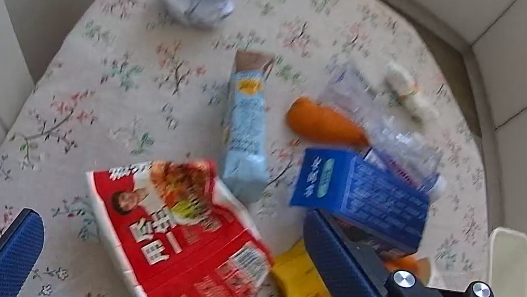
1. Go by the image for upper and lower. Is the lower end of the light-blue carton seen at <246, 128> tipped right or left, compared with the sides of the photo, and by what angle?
2 deg left
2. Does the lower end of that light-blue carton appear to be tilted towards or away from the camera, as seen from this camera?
towards
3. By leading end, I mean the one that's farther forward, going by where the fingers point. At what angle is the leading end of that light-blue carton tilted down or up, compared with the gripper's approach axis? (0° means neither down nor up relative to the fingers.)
48 deg up
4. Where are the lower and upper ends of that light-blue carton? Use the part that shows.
<241, 205> and <248, 50>
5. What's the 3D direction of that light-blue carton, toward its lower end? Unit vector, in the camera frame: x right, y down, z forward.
(-0.02, 0.91, -0.40)
